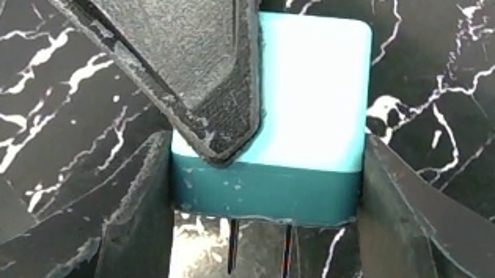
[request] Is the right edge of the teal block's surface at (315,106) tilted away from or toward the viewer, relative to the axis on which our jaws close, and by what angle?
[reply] away from the viewer by 2 degrees
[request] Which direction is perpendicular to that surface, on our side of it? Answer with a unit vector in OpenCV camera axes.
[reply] [-0.01, 0.01, -1.00]
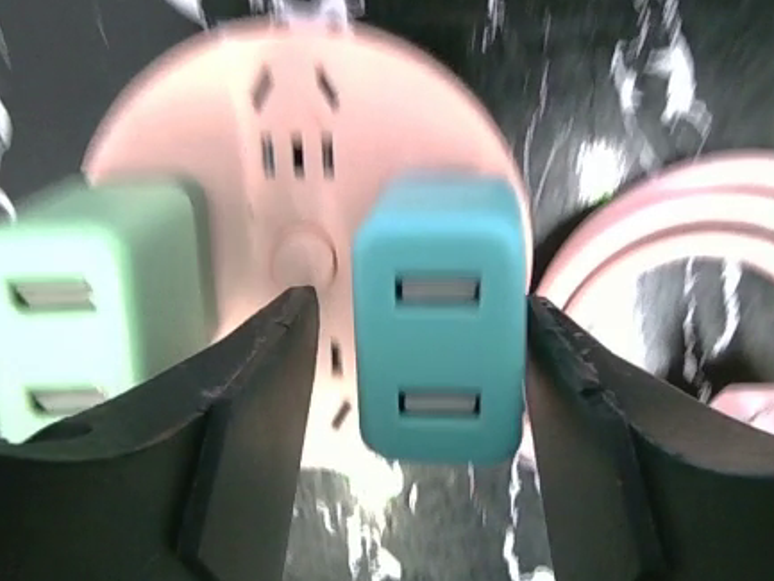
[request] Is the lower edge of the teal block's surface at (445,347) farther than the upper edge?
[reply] yes
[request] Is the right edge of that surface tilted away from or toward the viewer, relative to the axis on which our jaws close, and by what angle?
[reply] toward the viewer by 4 degrees
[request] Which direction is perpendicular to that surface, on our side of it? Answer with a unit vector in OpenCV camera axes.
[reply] [-0.12, 0.37, -0.92]
